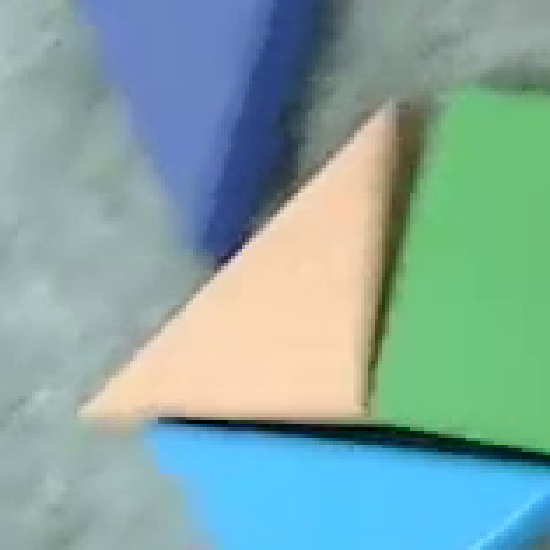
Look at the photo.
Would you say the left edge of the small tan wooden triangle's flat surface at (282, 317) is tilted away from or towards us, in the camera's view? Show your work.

Normal (right, down, forward): (-0.63, -0.26, -0.73)
Result: Away from us.

